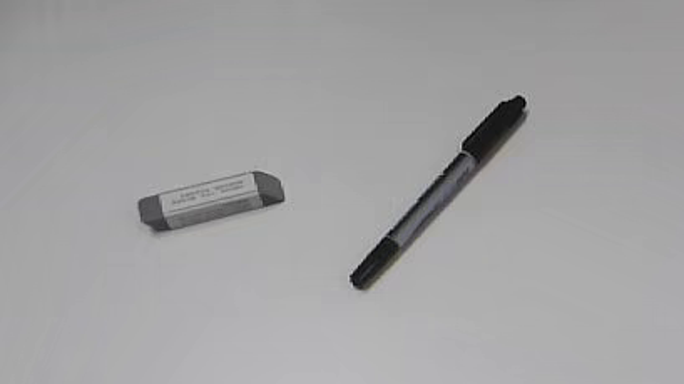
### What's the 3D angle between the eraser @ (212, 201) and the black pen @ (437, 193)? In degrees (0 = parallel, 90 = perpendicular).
36 deg.

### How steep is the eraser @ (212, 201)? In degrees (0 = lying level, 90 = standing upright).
0 deg.

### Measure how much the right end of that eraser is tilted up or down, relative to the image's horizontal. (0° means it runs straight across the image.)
15 deg up.

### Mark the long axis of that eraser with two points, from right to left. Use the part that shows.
(280, 183) and (141, 220)

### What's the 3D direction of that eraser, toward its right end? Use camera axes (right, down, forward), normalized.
[0.96, -0.29, 0.05]

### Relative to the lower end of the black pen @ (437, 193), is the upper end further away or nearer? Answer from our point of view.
Further away.

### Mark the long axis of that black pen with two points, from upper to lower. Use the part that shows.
(521, 96) and (355, 287)

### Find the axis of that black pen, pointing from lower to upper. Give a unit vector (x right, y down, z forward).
[0.63, -0.67, 0.40]

